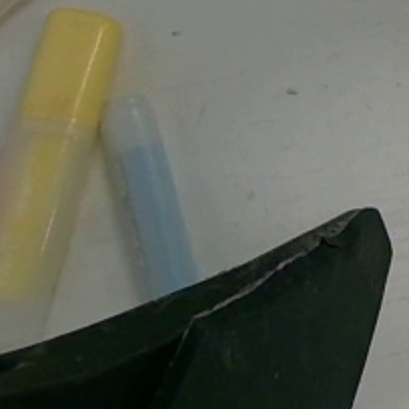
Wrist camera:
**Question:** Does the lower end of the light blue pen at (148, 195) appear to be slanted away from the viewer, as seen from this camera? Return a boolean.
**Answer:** false

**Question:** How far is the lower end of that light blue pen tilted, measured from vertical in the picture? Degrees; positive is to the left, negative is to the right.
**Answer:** -17

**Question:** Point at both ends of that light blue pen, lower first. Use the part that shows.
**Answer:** (177, 291) and (119, 98)

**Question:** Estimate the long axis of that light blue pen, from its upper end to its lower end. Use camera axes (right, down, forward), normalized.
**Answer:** x=0.27, y=0.92, z=-0.28

